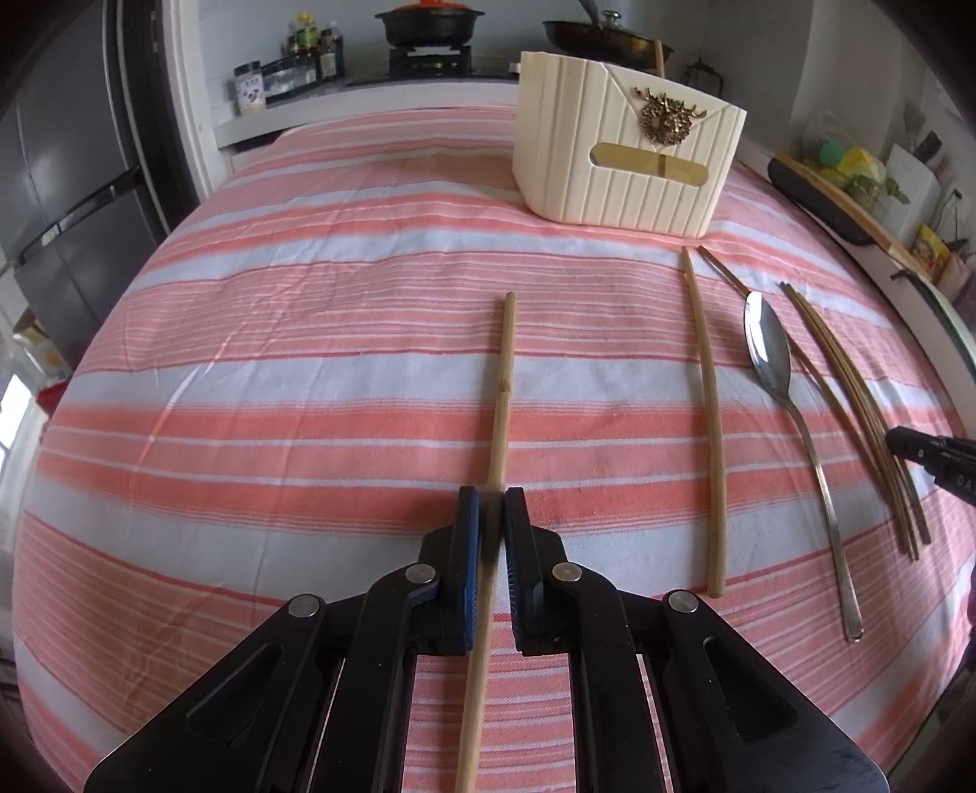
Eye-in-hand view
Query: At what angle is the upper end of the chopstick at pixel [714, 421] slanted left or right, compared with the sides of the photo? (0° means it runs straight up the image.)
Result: left by 5°
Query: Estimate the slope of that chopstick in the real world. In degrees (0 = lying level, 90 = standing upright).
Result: 0°
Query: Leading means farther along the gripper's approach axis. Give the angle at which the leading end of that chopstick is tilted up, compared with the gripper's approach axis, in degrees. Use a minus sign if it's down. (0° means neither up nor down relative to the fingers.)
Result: 40
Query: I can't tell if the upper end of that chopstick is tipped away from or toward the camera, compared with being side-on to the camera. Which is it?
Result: away
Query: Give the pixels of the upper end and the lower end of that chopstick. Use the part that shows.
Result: [682, 247] and [713, 597]
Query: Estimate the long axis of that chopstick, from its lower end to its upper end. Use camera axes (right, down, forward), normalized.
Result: [0.27, -0.78, 0.57]
